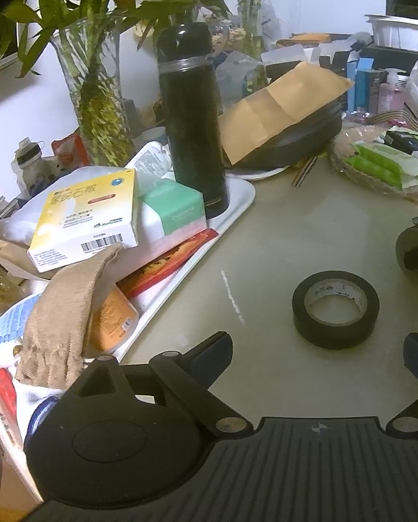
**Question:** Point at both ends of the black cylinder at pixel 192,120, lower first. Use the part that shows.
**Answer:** 213,217 and 179,24

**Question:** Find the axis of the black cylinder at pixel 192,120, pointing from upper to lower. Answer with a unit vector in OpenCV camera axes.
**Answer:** [0.25, 0.74, 0.62]

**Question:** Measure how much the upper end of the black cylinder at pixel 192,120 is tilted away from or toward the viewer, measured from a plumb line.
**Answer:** Away from the viewer by 1 deg.

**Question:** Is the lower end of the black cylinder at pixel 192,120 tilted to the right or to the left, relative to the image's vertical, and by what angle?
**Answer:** To the right by 10 deg.

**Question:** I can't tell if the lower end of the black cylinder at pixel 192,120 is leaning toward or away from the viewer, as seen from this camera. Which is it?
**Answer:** Away from the viewer.

